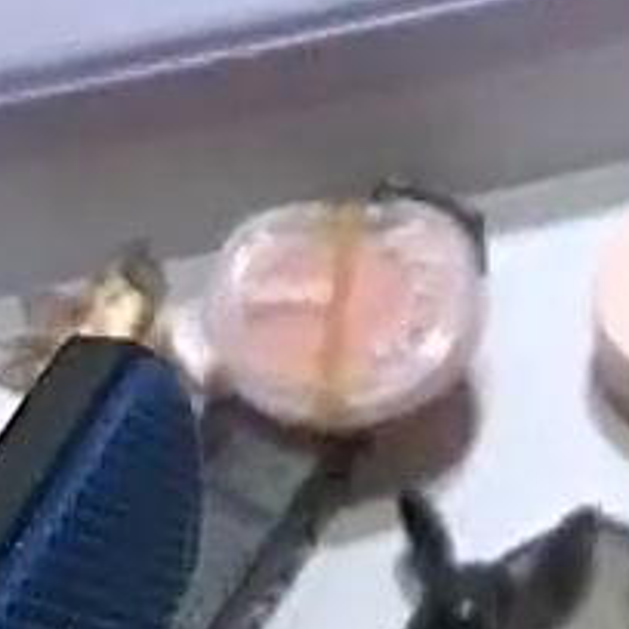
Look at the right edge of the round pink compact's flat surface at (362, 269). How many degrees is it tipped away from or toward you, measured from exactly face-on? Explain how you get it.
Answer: Normal (right, down, forward): (-0.22, -0.60, -0.77)
Result: 15 deg toward me
